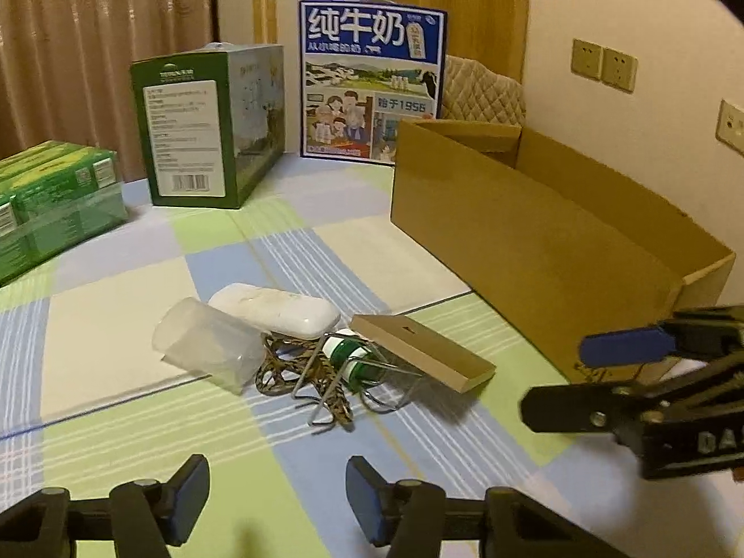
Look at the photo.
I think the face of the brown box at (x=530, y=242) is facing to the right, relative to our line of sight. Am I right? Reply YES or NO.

NO

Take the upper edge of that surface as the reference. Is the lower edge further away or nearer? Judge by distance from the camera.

further away

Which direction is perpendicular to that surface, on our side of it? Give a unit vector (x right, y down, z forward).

x=-0.87, y=0.23, z=-0.45

